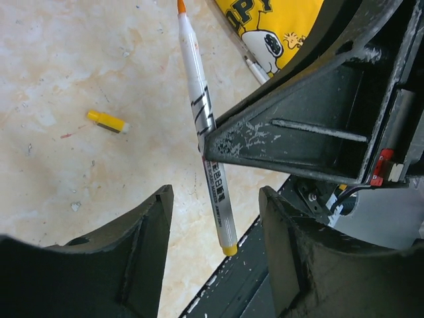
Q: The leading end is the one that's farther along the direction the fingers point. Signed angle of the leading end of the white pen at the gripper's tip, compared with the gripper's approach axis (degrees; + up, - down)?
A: 57
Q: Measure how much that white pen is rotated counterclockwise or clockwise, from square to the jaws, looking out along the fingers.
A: Counterclockwise by 12°.
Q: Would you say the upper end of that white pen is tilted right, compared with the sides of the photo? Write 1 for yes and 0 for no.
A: 0
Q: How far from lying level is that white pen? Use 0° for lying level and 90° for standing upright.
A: 14°.
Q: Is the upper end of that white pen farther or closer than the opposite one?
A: Closer.
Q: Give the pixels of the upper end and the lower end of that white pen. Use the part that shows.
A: x=179, y=0 and x=231, y=255
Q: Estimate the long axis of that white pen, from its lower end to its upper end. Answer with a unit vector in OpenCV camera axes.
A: x=-0.19, y=-0.94, z=-0.28
